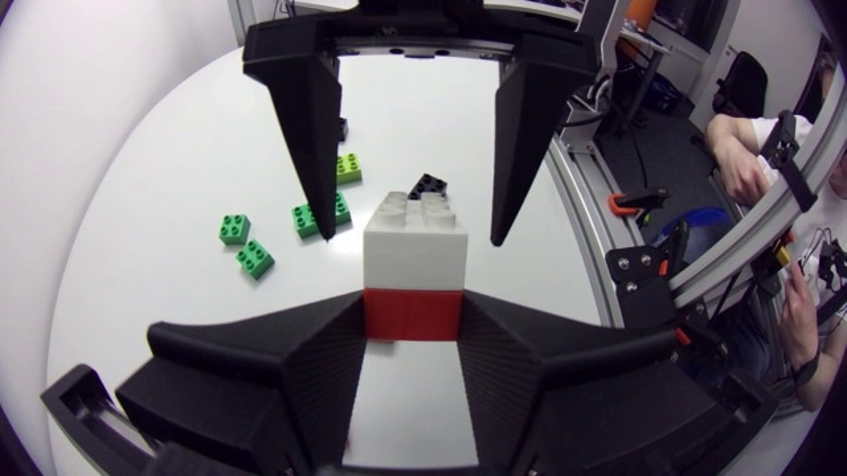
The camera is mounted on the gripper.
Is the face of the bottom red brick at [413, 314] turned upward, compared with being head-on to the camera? No
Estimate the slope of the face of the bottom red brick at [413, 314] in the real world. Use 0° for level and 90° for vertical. 48°
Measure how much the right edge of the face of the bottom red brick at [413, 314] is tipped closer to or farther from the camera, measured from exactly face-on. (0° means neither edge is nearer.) 2° farther from the camera
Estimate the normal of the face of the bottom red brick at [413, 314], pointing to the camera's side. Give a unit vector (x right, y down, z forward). (0.06, 0.30, -0.95)
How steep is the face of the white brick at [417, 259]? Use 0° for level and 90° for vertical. 51°
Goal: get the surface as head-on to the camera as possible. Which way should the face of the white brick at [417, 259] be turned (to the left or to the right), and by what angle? Turn it 1° to the left
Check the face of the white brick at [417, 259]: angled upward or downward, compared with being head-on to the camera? Downward
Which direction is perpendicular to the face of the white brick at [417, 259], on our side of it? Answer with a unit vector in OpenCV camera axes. (0.04, 0.35, -0.94)
